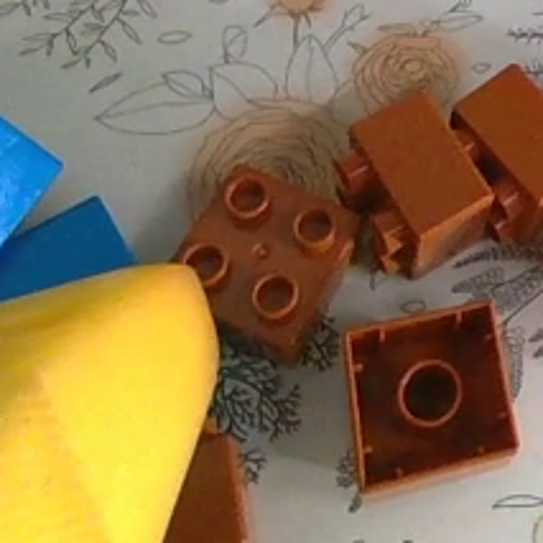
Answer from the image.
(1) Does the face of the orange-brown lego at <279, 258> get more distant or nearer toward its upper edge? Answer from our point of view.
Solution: more distant
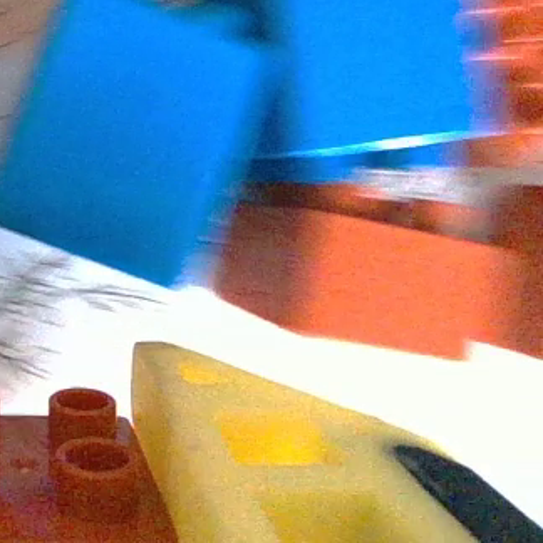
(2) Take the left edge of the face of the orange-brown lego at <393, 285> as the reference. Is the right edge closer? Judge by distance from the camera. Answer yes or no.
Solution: no
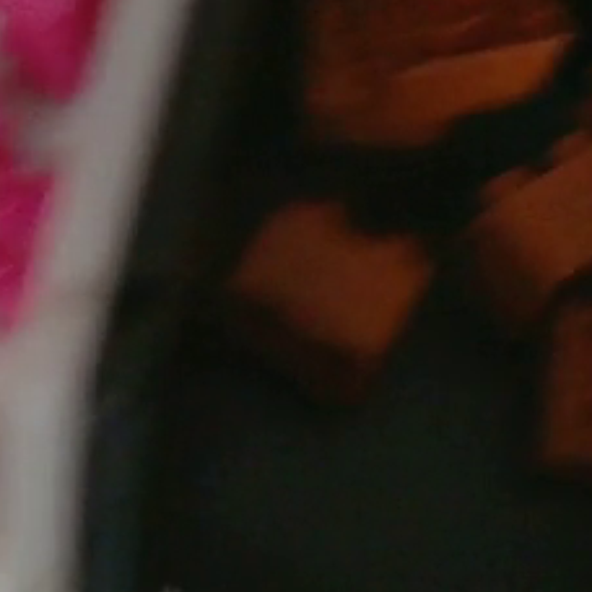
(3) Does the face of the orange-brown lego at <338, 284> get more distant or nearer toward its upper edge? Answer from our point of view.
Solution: more distant
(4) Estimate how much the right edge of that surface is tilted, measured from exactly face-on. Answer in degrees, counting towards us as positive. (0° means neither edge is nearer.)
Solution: -5
